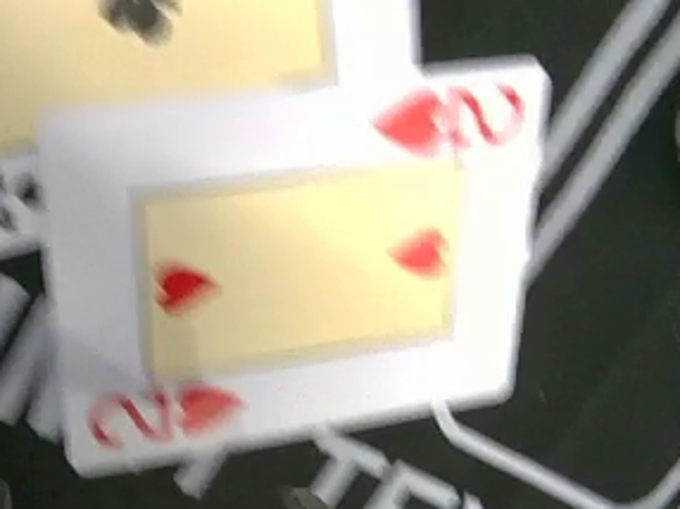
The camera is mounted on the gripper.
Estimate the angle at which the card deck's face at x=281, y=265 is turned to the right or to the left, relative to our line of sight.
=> to the right by 23°
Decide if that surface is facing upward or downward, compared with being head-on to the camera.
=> downward
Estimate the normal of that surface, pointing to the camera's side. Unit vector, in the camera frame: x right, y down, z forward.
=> x=0.43, y=0.29, z=-0.86
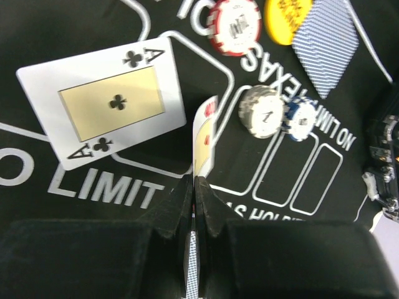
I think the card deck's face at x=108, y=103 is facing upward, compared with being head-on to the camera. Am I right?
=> no
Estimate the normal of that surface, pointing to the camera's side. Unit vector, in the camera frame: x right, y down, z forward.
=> x=0.53, y=0.32, z=-0.78
